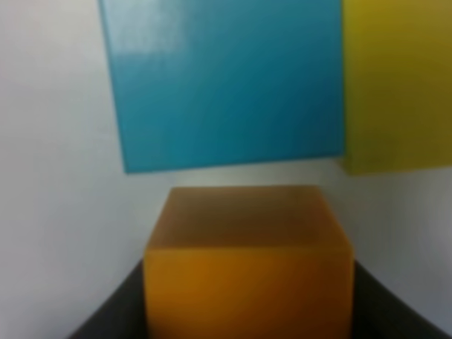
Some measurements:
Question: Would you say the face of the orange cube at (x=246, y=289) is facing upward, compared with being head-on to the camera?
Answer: no

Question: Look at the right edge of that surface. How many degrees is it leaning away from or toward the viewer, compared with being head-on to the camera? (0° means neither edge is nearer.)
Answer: 3° away

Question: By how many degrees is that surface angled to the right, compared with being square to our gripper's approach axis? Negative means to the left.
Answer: -2

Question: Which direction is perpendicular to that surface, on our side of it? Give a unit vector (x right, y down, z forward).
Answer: x=0.01, y=0.21, z=-0.98

